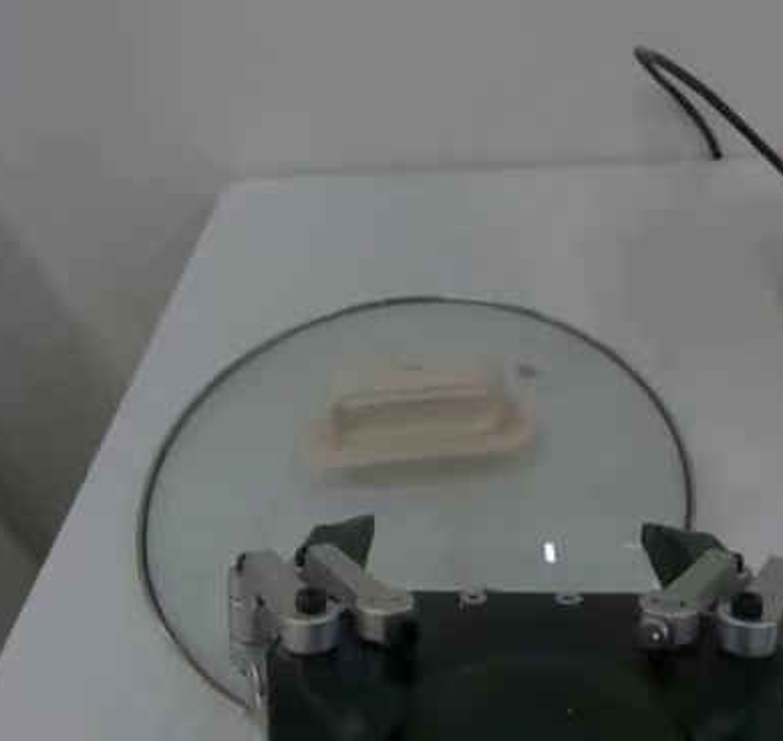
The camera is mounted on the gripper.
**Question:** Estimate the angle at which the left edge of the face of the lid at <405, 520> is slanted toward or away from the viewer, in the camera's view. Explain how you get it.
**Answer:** Normal (right, down, forward): (-0.06, -0.74, -0.67)
Result: 4 degrees away

